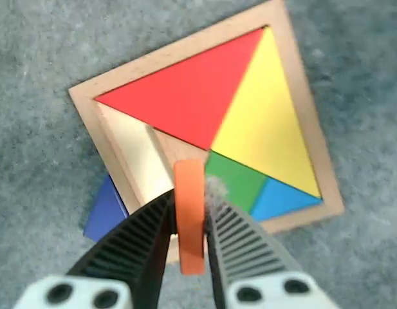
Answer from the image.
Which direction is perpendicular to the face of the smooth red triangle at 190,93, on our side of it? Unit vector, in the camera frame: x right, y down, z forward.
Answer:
[-0.05, 0.25, -0.97]
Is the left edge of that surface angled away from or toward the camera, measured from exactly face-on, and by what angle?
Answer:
away from the camera by 4°
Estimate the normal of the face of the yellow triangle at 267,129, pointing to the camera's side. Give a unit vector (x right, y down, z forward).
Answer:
[-0.01, 0.24, -0.97]
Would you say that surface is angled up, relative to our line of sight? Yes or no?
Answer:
no
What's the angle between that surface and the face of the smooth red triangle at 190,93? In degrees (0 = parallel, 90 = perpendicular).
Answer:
2°
